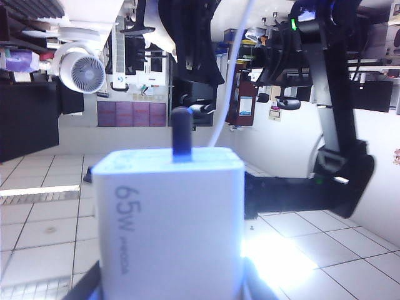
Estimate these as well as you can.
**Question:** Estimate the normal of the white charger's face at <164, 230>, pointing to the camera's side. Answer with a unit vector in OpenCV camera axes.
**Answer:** x=0.12, y=0.15, z=-0.98

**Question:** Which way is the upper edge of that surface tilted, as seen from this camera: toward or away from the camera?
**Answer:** Toward

